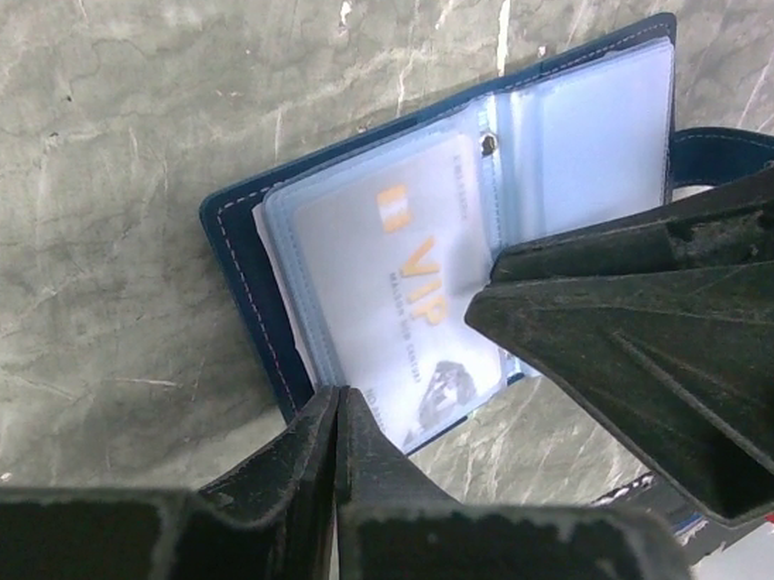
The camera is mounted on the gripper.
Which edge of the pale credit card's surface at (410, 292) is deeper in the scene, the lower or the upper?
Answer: the lower edge
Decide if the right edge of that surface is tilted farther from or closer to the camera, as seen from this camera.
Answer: farther from the camera
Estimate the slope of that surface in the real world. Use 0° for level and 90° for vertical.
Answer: 2°
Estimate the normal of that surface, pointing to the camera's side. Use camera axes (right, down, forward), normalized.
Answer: (0.56, 0.31, -0.77)
